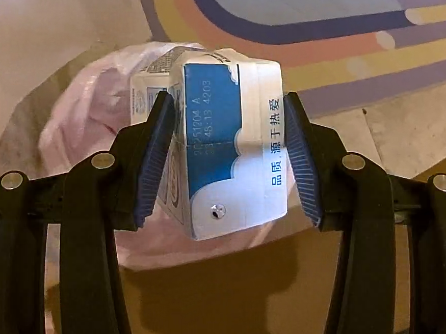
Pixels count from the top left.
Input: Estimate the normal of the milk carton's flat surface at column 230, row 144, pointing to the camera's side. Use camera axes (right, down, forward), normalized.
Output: x=0.32, y=0.22, z=-0.92
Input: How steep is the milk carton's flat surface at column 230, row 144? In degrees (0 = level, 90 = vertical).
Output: 38°.
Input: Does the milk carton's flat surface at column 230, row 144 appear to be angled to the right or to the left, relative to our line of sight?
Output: Right.
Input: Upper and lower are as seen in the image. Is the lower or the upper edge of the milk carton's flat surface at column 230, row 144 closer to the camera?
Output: Upper.
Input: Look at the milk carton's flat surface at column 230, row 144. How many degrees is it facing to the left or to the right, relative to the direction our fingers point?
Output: Right by 21°.
